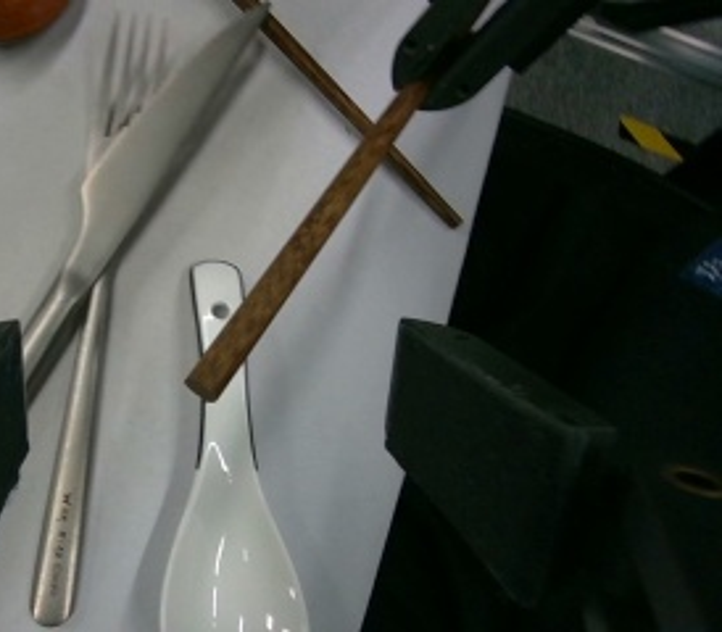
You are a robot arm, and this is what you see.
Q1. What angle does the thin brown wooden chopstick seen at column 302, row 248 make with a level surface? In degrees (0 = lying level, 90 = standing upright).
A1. 9 deg

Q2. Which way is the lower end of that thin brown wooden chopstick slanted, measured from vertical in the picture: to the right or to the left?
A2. Left

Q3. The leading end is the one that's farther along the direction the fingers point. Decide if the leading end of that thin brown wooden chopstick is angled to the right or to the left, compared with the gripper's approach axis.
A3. Right

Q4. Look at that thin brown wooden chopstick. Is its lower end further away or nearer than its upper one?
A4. Nearer

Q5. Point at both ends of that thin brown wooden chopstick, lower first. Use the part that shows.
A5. column 197, row 394 and column 421, row 81

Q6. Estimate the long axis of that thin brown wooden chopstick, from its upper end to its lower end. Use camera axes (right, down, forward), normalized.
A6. (-0.42, 0.72, -0.55)

